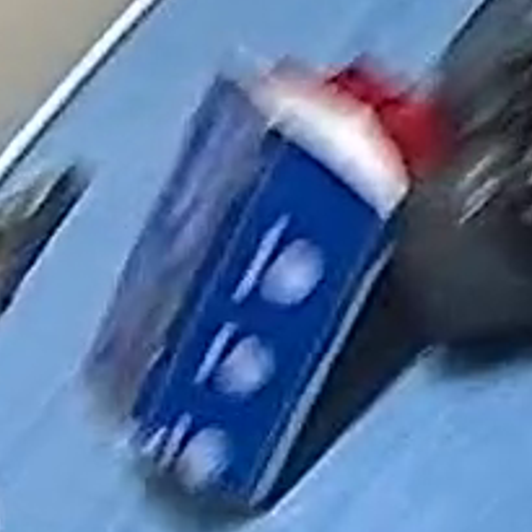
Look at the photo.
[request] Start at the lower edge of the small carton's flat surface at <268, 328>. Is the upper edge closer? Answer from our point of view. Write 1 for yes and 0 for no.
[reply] 1
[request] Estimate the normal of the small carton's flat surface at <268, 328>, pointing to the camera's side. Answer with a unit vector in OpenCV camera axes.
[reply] [-0.07, 0.20, -0.98]
